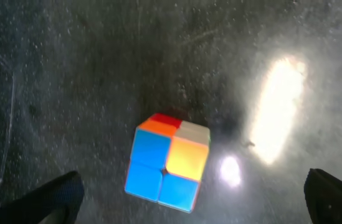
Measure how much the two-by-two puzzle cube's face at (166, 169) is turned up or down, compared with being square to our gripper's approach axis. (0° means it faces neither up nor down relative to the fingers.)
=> up by 21°
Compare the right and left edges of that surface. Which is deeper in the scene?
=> the left edge
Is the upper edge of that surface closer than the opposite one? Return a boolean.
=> true
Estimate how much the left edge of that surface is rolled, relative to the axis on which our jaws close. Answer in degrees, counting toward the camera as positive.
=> -6
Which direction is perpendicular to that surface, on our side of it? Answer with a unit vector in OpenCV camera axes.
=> (-0.16, 0.12, -0.98)
